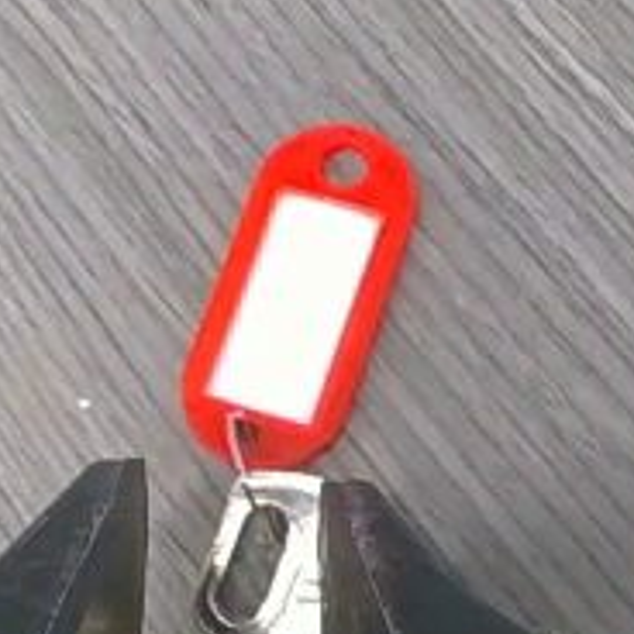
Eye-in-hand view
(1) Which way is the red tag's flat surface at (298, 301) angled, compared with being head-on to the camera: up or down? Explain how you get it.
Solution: Normal (right, down, forward): (-0.10, -0.34, -0.93)
Result: Up.
